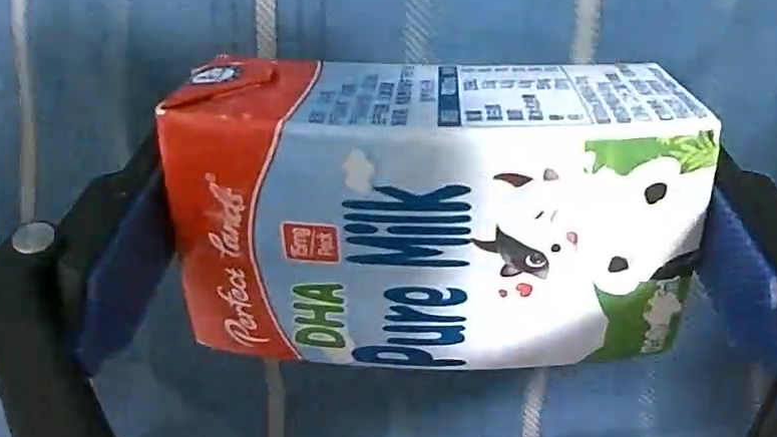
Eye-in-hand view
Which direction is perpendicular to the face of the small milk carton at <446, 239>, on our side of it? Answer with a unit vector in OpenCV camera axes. x=-0.06, y=0.51, z=-0.86
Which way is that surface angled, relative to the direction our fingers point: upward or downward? up
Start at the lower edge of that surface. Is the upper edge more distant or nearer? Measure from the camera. nearer
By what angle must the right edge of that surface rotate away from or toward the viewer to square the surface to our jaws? turn it away from the viewer by 1 deg
